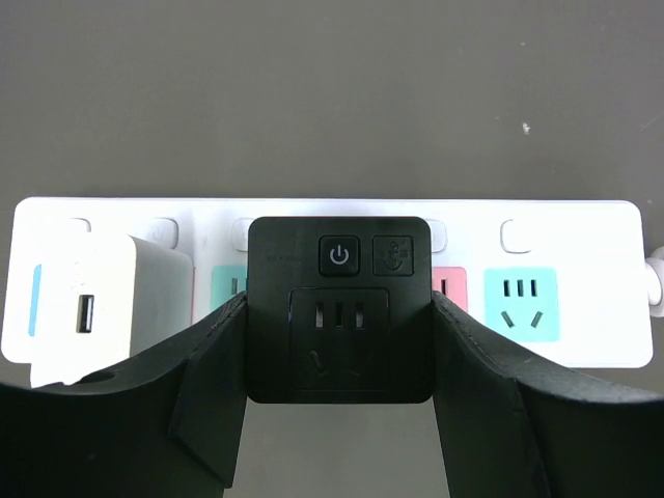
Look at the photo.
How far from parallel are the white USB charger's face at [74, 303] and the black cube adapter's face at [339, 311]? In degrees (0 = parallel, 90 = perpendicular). 5°
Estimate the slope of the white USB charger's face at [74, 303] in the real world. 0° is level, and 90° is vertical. 3°
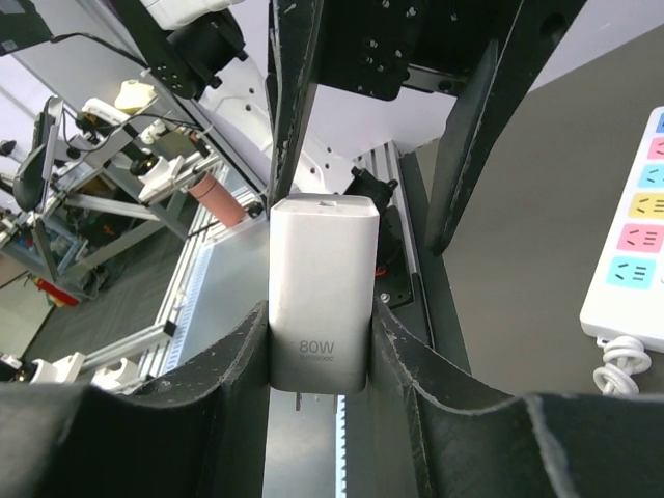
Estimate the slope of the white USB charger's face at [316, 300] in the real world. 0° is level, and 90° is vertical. 61°
